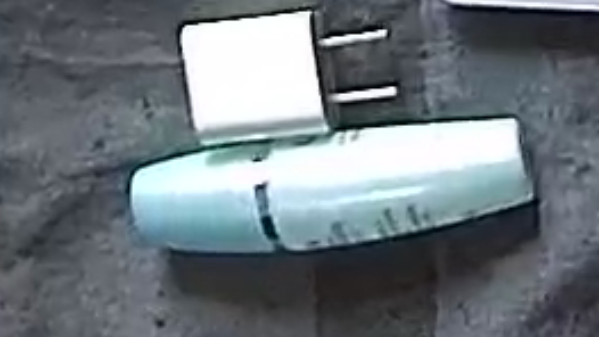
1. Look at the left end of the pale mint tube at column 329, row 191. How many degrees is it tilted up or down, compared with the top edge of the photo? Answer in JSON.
{"direction": "down", "degrees": 8}
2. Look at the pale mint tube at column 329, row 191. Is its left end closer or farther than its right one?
farther
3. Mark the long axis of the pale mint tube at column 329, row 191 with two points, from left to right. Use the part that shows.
column 130, row 214 and column 527, row 157
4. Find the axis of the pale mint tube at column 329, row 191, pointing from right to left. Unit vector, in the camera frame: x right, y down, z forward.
x=-0.96, y=0.16, z=0.22
